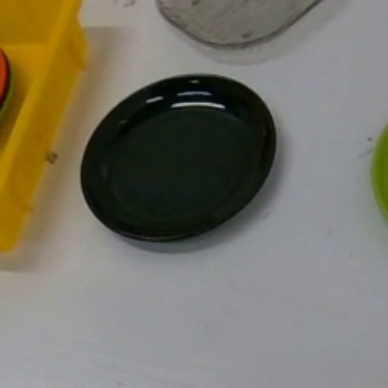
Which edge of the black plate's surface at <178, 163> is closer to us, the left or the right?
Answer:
right
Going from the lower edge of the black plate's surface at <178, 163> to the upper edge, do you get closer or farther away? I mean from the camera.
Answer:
farther away
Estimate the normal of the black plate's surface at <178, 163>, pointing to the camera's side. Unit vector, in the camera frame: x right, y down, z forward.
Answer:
[-0.19, -0.56, -0.80]
